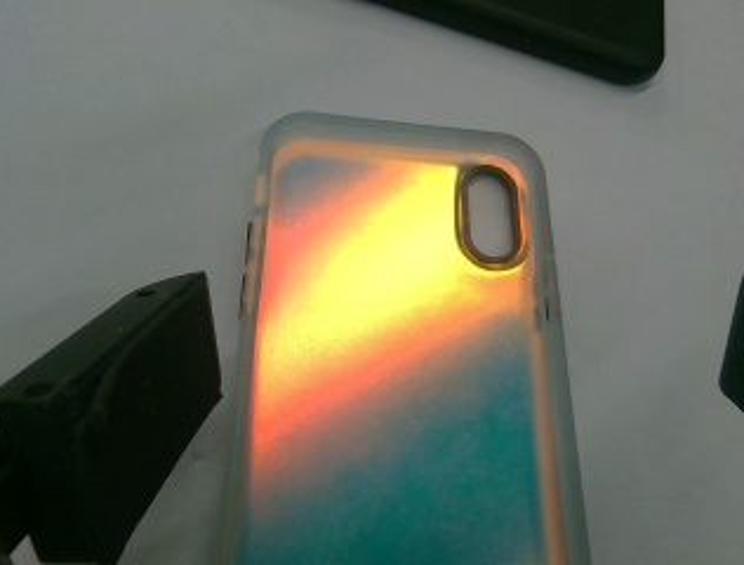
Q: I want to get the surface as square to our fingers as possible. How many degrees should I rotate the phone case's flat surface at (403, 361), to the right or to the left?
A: Turn it to the left by 14°.
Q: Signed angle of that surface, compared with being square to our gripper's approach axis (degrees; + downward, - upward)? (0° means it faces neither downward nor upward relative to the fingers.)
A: -39
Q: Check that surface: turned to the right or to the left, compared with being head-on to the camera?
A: To the right.
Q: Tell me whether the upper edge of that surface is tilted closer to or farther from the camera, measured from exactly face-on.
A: Farther from the camera.
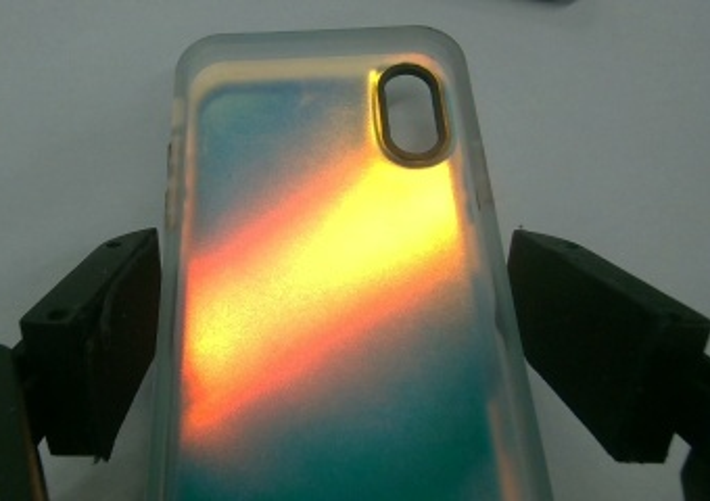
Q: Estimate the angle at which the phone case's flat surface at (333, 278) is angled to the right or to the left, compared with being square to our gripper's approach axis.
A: To the left by 1°.
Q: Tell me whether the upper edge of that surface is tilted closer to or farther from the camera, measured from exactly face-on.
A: Farther from the camera.
